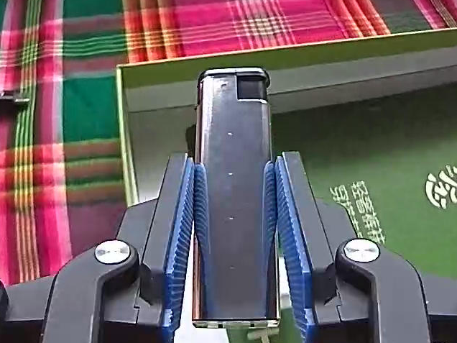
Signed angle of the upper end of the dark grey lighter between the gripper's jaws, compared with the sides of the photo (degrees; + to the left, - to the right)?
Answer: 1
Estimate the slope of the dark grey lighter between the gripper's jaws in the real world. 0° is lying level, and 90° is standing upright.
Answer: 7 deg
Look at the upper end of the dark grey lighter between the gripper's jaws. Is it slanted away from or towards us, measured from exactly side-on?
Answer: away from us
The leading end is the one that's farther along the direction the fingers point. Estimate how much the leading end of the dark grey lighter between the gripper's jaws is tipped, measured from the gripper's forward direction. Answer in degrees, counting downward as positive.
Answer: -40
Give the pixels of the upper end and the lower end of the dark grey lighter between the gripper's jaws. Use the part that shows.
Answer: (232, 68) and (238, 327)
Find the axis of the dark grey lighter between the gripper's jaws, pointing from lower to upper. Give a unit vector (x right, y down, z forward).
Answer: (-0.01, -0.94, 0.33)
